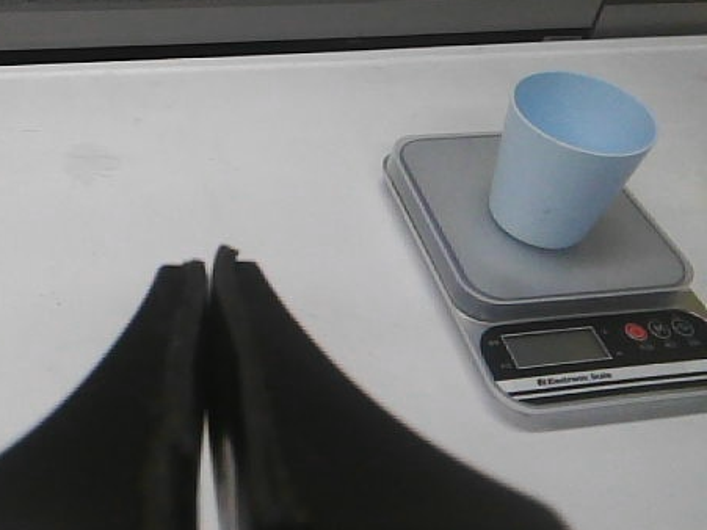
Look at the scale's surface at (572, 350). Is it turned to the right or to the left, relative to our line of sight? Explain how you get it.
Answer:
Normal (right, down, forward): (0.22, -0.60, -0.77)
Result: Right
